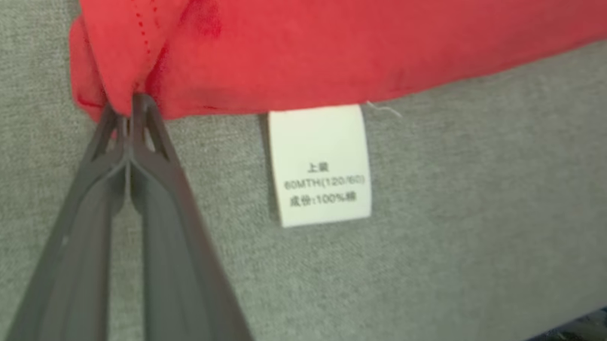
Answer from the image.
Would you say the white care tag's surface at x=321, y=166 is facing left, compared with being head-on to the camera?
No
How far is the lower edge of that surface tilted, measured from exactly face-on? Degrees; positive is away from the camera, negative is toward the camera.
6
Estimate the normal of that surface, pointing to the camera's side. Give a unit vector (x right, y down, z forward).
[0.47, 0.10, -0.88]
